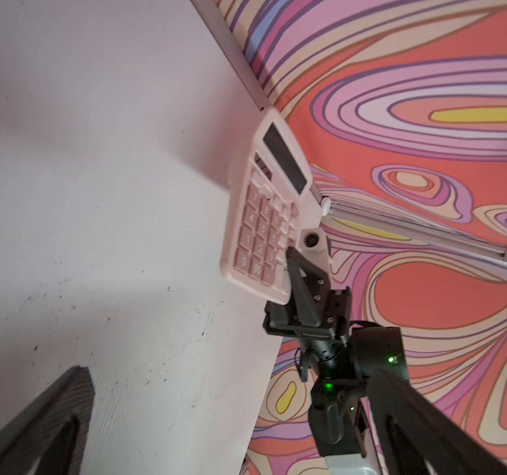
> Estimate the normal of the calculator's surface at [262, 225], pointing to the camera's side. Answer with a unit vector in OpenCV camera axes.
x=0.84, y=0.02, z=-0.54
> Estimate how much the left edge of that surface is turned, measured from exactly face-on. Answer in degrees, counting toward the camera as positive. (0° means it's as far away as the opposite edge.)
59
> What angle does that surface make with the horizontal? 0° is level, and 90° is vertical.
17 degrees.
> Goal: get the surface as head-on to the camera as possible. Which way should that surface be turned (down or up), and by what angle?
0 degrees.
